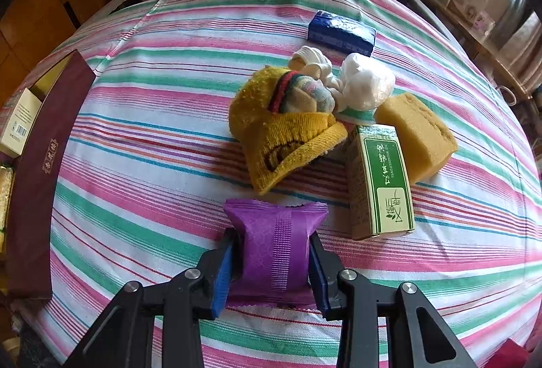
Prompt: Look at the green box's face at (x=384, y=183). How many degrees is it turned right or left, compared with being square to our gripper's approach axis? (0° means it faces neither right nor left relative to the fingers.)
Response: 1 deg left

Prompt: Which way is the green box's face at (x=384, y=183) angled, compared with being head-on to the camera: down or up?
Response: up

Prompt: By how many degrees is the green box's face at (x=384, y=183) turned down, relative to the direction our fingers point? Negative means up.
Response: -35

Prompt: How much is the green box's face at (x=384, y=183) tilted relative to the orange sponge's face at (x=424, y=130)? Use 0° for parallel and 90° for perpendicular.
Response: 10 deg

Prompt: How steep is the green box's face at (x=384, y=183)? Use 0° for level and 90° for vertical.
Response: 2 deg

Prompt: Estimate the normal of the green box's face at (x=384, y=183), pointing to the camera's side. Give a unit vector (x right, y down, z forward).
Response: x=-0.01, y=-0.33, z=-0.94

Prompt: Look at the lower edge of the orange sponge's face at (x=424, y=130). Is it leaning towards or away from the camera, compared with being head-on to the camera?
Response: towards the camera

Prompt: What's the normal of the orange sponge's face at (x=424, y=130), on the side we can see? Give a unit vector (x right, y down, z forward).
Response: x=0.06, y=-0.47, z=-0.88

